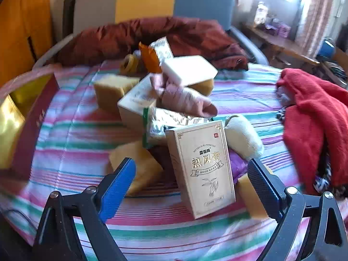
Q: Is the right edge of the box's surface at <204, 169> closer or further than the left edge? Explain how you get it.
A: Normal (right, down, forward): (0.24, -0.01, -0.97)
Result: further
